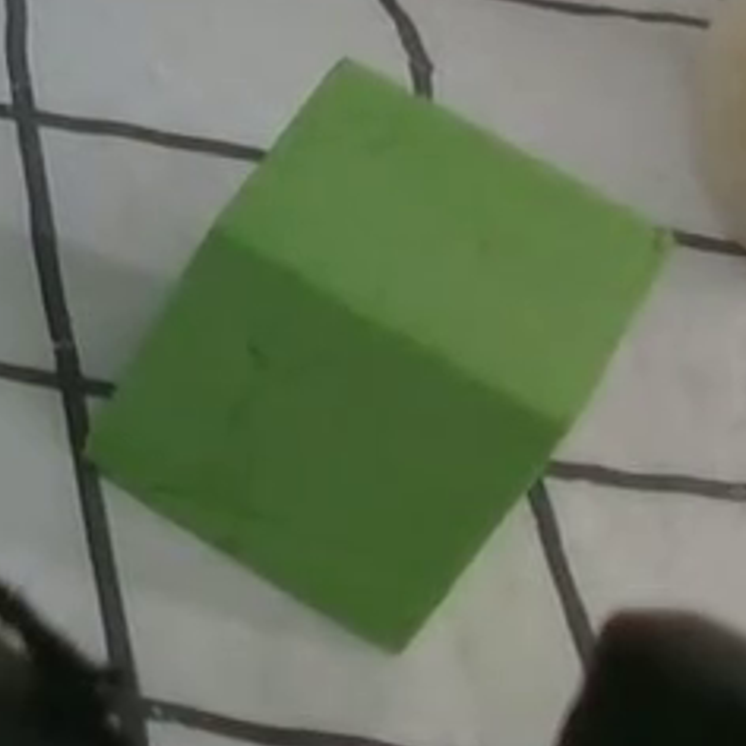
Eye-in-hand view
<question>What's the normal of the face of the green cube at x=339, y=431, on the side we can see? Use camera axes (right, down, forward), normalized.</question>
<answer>x=-0.30, y=0.54, z=-0.79</answer>
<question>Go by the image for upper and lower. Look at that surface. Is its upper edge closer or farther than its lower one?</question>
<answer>Closer</answer>
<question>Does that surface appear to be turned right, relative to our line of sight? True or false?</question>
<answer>False</answer>
